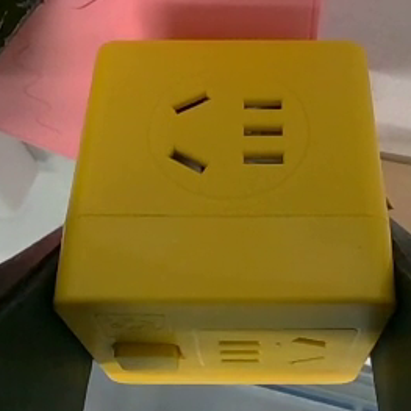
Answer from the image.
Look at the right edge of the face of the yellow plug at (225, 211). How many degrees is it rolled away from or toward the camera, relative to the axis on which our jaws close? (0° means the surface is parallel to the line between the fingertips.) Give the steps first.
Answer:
Normal (right, down, forward): x=-0.05, y=-0.44, z=-0.89
Line between the fingertips: x=1.00, y=0.01, z=-0.09
Result: away by 1°
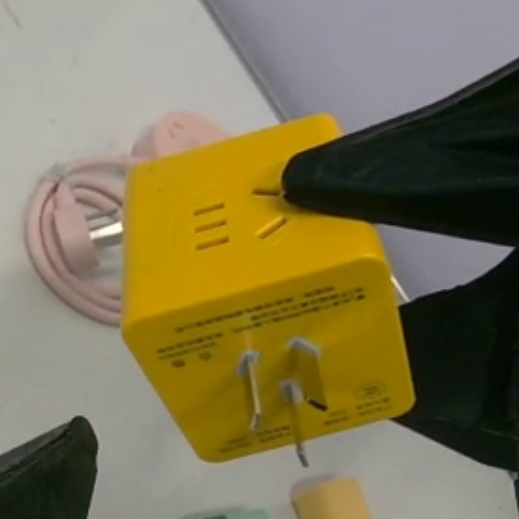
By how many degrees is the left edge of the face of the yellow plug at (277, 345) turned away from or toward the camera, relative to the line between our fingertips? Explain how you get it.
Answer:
Normal (right, down, forward): x=0.08, y=0.61, z=-0.79
Line between the fingertips: x=0.99, y=0.00, z=-0.11
Result: toward by 9°
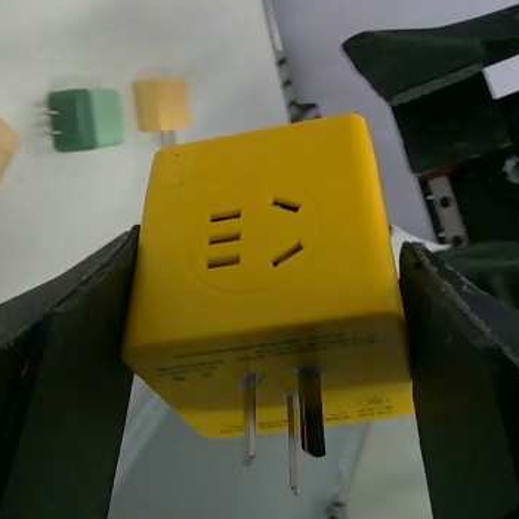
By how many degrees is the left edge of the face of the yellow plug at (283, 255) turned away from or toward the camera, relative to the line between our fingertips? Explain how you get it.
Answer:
Normal (right, down, forward): x=-0.21, y=-0.53, z=-0.82
Line between the fingertips: x=1.00, y=0.02, z=-0.08
Result: away by 9°
